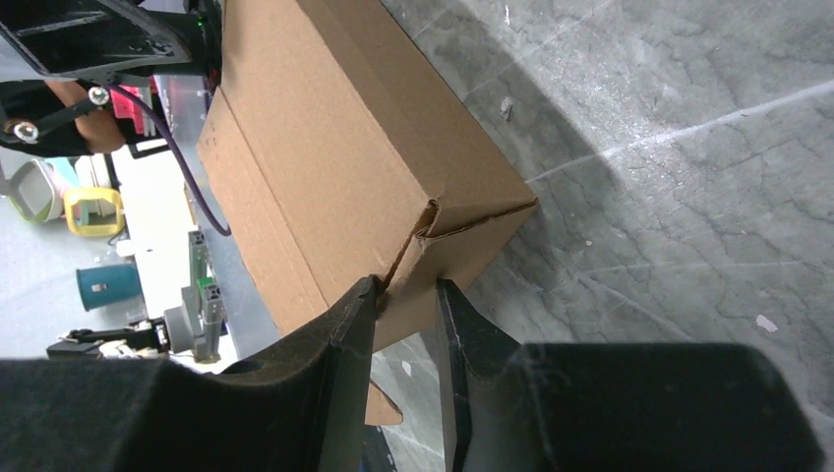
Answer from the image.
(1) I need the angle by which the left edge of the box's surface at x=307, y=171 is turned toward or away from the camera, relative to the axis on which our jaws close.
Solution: Away from the camera by 47°
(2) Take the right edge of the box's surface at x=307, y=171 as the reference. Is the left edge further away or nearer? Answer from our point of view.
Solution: Further away
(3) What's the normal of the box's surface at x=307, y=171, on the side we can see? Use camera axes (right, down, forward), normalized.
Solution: (-0.75, 0.15, -0.64)
